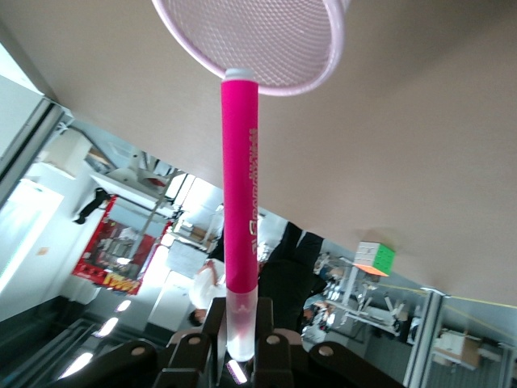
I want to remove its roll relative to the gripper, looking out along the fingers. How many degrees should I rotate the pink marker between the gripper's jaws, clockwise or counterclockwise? Turn it 2 degrees counterclockwise
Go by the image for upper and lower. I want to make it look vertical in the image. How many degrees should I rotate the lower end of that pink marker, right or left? 0 degrees
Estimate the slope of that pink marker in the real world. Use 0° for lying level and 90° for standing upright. 56 degrees
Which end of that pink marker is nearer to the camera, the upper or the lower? Upper
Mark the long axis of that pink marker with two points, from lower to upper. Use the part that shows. (241, 361) and (241, 69)
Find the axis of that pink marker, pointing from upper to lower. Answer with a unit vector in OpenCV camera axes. [-0.01, 0.98, 0.21]
